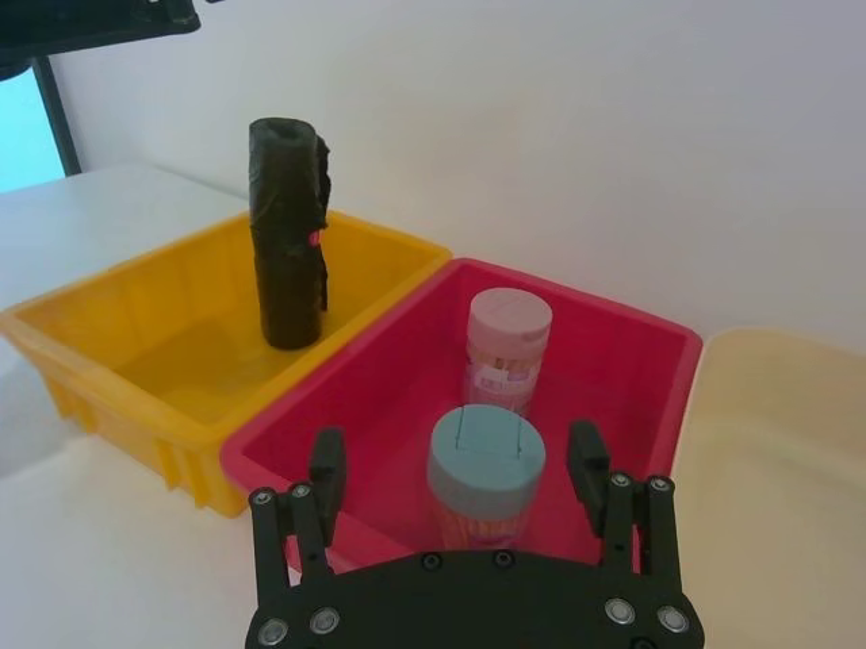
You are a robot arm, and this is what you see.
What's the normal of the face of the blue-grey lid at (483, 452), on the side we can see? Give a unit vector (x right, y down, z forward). (0.07, -0.81, -0.59)
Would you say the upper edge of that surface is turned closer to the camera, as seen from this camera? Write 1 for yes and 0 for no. 0
